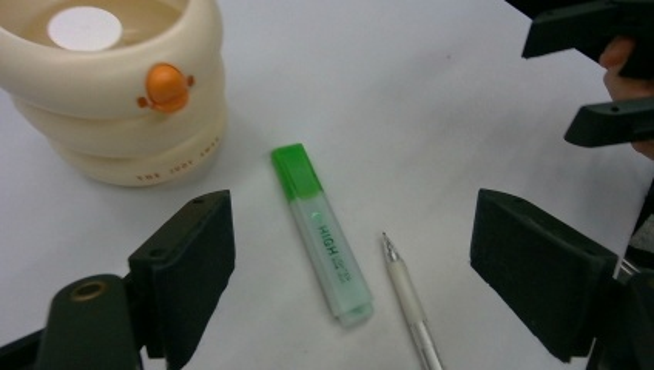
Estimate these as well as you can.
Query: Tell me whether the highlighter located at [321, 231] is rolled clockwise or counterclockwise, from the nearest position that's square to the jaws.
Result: CCW
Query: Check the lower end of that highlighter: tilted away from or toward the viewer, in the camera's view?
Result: Toward
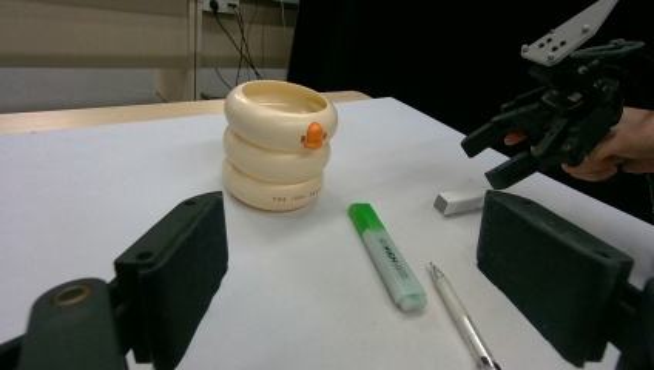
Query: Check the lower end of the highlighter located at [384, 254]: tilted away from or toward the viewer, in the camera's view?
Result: Toward
